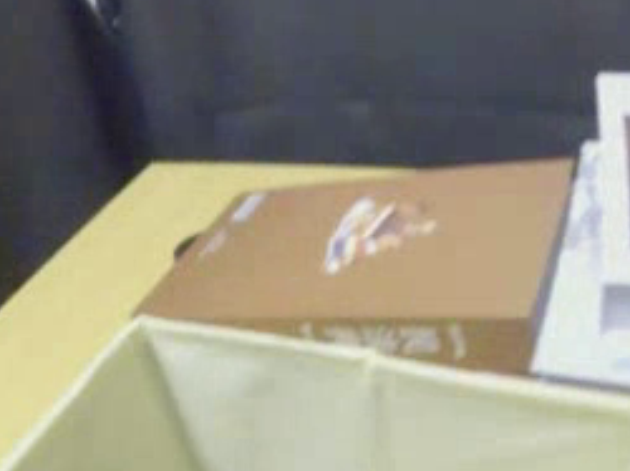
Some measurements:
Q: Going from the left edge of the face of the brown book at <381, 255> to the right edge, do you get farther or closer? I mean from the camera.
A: closer
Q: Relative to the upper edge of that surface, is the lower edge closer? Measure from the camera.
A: yep
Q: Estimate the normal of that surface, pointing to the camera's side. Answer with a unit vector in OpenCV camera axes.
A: [-0.32, -0.83, -0.45]
